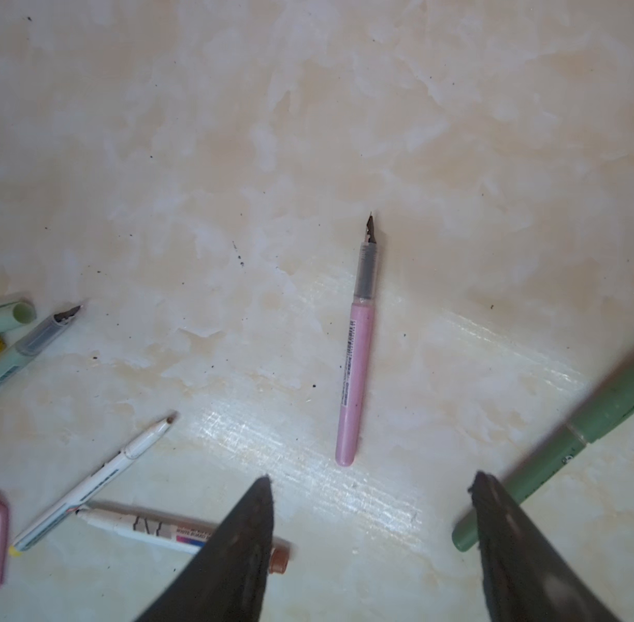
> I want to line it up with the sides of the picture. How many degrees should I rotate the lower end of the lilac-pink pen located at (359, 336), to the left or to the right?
turn it to the right by 6 degrees
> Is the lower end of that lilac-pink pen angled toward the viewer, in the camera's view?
no
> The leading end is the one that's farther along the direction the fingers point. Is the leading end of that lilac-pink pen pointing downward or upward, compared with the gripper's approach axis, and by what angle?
upward by 65 degrees
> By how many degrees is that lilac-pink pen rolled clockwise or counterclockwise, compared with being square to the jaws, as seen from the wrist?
clockwise by 8 degrees
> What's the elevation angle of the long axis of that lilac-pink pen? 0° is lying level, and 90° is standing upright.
1 degree
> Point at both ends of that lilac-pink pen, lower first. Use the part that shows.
(345, 466) and (372, 215)
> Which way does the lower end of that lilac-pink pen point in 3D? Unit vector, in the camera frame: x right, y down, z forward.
x=-0.11, y=0.99, z=0.08
